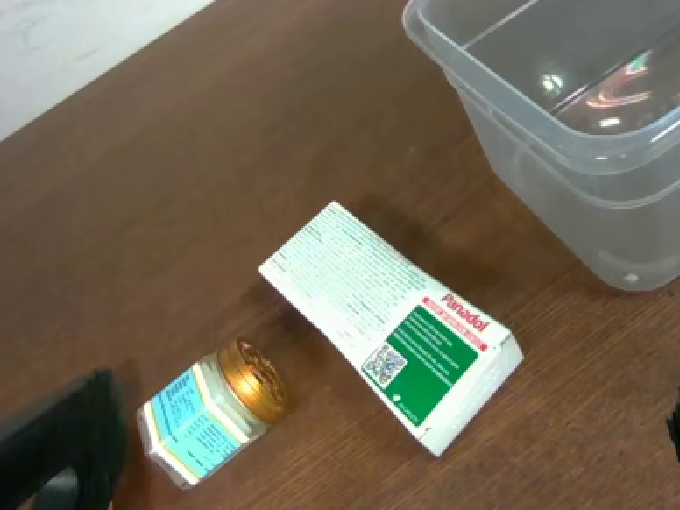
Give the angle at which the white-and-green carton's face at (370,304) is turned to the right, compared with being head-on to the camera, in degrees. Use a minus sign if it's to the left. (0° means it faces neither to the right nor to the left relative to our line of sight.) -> -27
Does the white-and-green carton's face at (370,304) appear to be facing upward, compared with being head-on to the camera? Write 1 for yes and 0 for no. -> 1
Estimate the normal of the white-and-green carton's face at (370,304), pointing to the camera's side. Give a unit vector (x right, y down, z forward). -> (-0.44, -0.54, -0.72)
